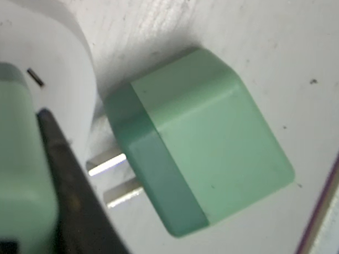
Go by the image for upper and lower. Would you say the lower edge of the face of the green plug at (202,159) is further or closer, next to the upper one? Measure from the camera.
Further.
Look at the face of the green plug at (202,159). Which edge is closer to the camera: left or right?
Left.
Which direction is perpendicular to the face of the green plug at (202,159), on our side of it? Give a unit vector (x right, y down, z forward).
[0.30, 0.44, -0.85]
